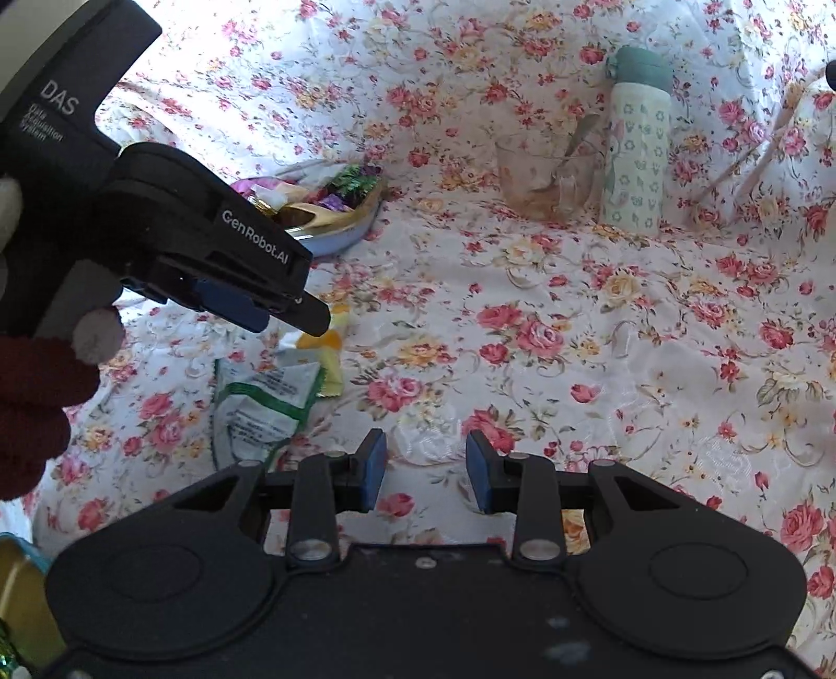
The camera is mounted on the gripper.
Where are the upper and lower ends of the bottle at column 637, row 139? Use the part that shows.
column 643, row 48 and column 625, row 230

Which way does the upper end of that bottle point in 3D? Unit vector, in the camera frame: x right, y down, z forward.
x=0.06, y=-0.89, z=-0.44

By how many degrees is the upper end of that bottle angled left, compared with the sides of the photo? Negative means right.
-6

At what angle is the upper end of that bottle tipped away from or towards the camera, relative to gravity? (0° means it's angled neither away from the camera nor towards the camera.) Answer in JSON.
{"direction": "away", "degrees": 18}

